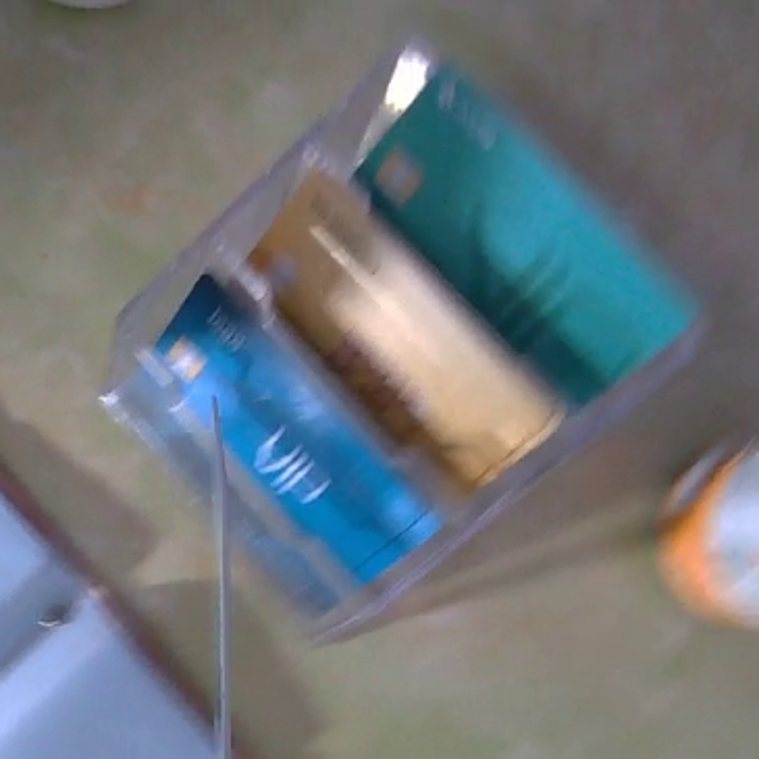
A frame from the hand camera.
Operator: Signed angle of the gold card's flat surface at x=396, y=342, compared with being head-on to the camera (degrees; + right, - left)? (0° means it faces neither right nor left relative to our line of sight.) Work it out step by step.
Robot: Normal (right, down, forward): x=-0.40, y=0.24, z=-0.88
Result: -23
